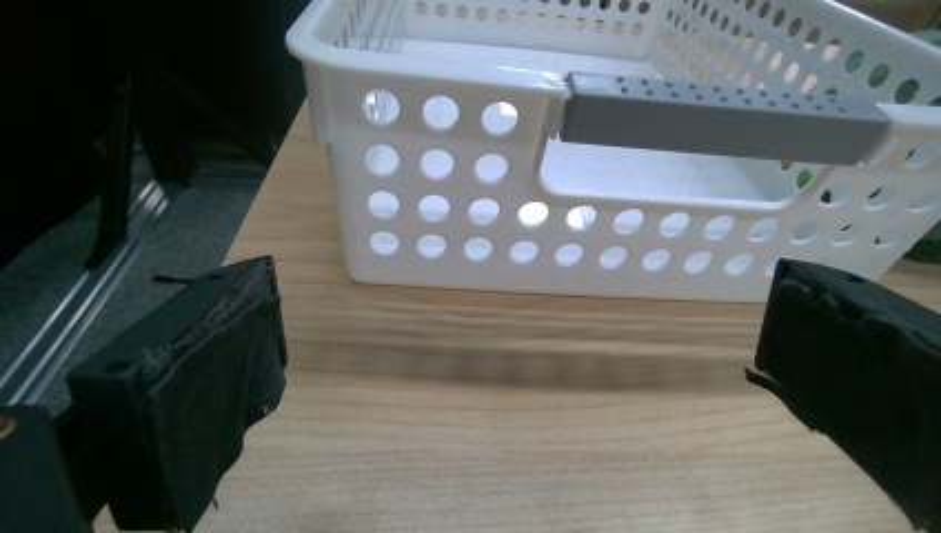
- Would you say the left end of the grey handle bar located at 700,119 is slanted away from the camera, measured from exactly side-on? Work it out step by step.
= Ends: left 555,104; right 882,138
Axis, right to left (right, down, forward): [-0.99, -0.07, -0.09]
Result: No
